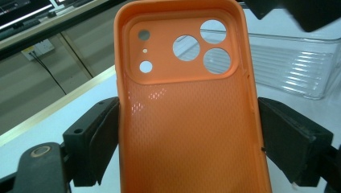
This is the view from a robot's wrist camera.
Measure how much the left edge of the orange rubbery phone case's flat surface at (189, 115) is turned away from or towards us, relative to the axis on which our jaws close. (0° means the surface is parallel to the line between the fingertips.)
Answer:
1 degree towards us.
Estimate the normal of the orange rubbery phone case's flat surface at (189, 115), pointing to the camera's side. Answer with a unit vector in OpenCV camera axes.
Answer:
(0.01, -0.16, -0.99)
